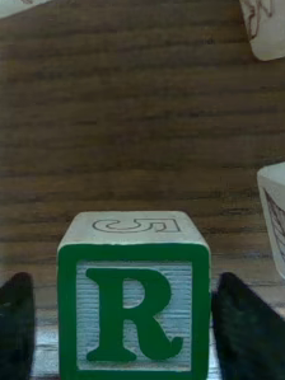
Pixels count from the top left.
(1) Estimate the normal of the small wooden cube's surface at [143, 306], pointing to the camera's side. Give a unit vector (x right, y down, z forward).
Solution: [0.02, 0.11, -0.99]
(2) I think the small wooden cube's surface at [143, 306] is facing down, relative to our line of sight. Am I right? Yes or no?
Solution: yes
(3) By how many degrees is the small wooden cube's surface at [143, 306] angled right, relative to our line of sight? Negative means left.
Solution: 1
